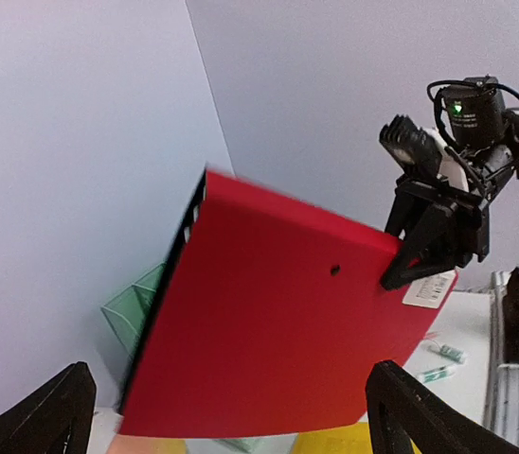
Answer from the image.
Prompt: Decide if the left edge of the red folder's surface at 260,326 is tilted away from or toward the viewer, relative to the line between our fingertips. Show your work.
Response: Normal (right, down, forward): x=0.36, y=0.39, z=-0.85
Line between the fingertips: x=1.00, y=0.00, z=0.09
Result: Toward.

